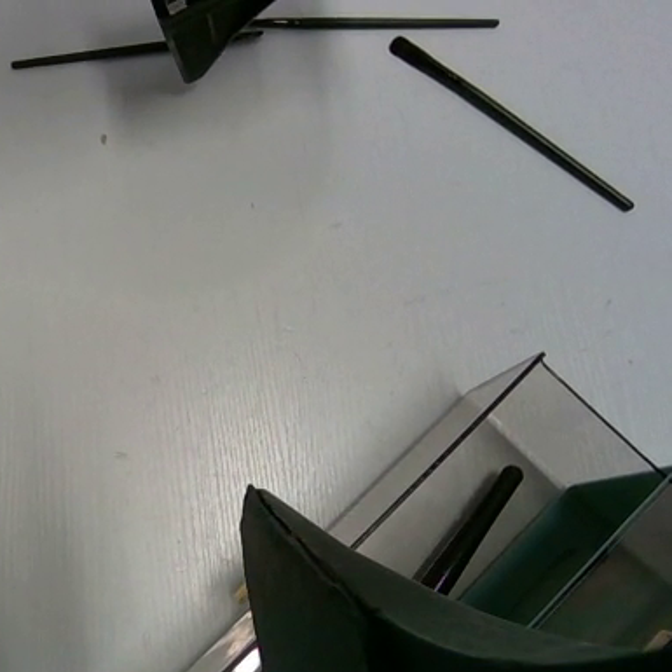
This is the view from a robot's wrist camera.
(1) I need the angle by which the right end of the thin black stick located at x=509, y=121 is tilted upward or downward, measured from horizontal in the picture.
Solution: 35 degrees down
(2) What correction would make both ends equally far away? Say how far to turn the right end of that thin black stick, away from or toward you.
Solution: turn it 2 degrees away from me
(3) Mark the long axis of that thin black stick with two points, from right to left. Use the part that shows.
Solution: x=632, y=207 and x=393, y=40
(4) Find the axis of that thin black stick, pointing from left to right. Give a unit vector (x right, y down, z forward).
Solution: (0.76, 0.65, -0.02)
